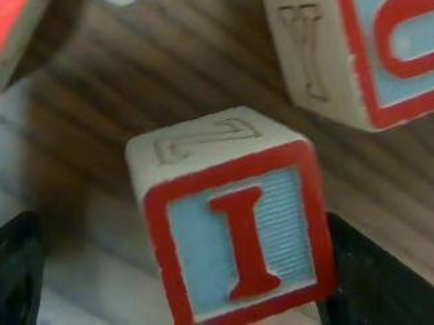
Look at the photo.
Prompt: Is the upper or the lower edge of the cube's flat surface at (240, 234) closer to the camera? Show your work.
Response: Normal (right, down, forward): [0.21, 0.24, -0.95]
Result: the upper edge

